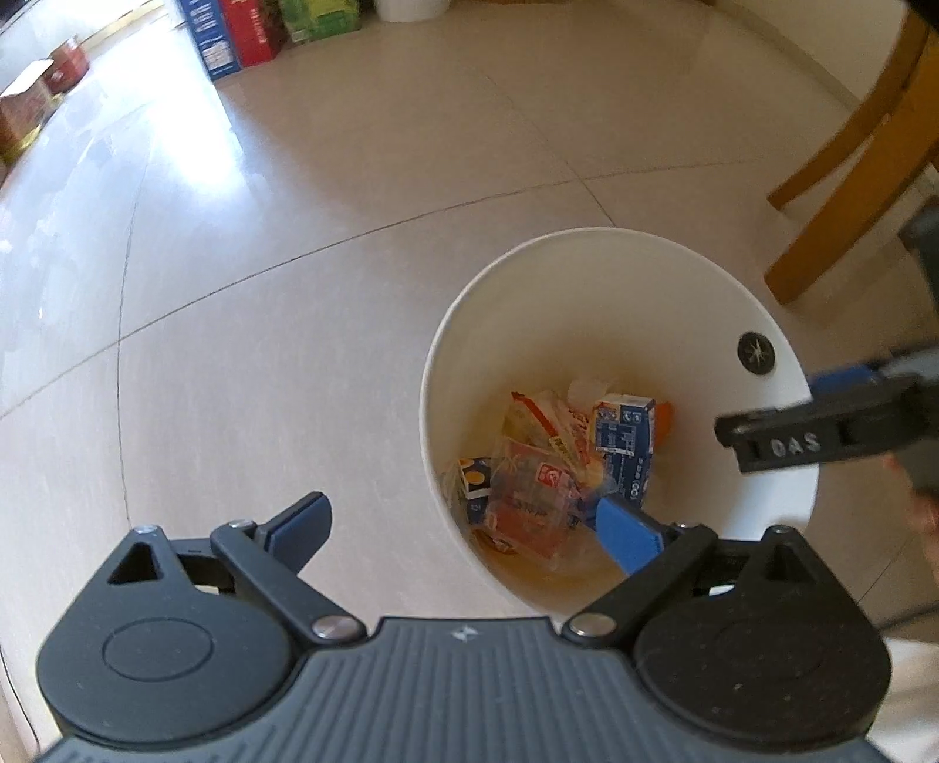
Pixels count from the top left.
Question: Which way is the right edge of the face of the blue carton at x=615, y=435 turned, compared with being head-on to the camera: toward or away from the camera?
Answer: toward

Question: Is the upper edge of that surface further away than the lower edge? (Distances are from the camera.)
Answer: nope

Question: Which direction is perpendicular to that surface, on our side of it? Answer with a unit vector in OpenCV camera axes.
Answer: (-0.53, 0.11, -0.84)

